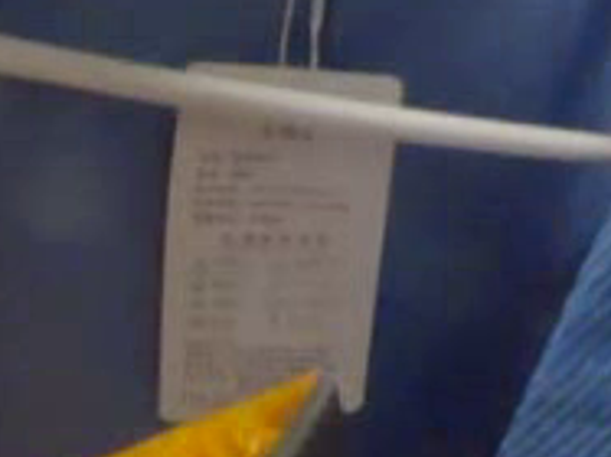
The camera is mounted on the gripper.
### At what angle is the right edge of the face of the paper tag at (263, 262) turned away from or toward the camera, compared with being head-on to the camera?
away by 28 degrees

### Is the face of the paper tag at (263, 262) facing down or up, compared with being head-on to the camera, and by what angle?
down by 14 degrees

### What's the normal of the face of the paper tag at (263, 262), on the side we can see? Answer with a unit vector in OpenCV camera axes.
(0.50, 0.18, -0.85)

